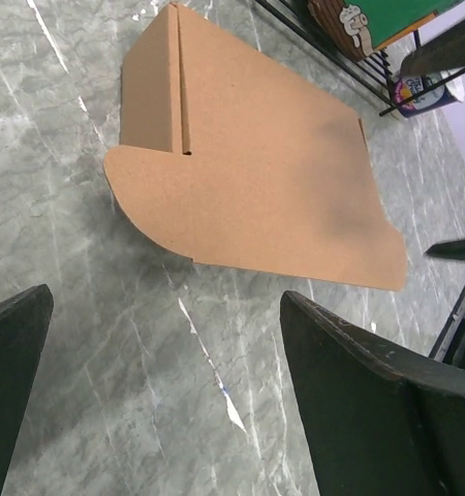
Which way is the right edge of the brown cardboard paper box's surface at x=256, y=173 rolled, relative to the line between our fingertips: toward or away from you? away
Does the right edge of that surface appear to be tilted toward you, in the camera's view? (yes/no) no
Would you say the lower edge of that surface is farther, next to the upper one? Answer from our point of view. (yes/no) no
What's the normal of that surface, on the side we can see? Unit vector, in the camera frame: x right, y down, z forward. (0.68, -0.27, -0.68)
